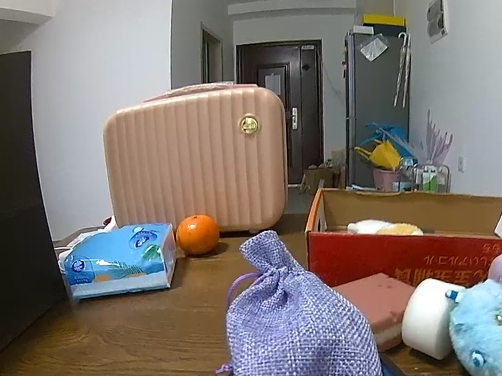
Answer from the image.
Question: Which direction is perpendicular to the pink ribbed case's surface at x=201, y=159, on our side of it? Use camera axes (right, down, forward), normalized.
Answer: (-0.14, 0.19, -0.97)

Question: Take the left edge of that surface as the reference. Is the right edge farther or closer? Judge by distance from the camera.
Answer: Closer.

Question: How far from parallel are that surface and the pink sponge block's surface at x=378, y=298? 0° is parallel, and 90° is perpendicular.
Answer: 89 degrees.

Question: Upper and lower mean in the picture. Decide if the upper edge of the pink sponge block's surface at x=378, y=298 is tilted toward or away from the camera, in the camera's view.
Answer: Away.

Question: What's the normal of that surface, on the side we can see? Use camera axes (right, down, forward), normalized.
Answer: (-0.07, -0.98, -0.20)

